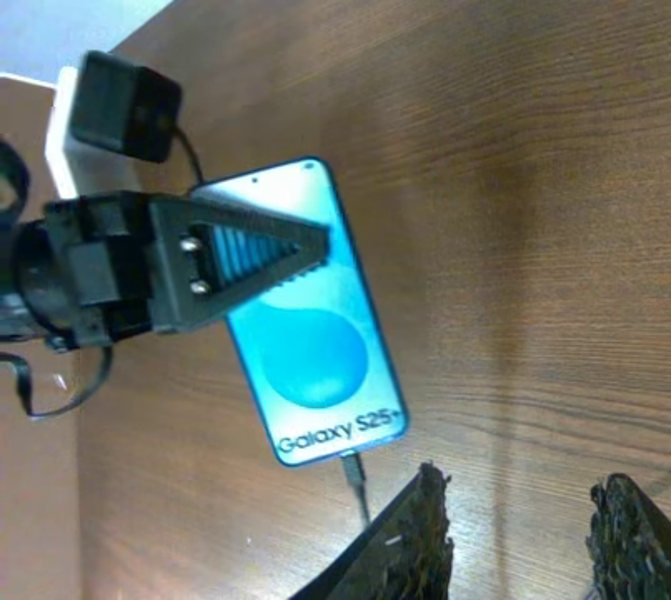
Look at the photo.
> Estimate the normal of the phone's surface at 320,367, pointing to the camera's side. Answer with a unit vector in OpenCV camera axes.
x=-0.25, y=0.14, z=-0.96
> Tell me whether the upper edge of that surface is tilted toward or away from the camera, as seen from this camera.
Toward the camera.
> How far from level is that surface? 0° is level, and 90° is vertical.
41 degrees.
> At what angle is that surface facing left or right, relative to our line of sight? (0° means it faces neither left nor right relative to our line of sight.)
Left by 16 degrees.
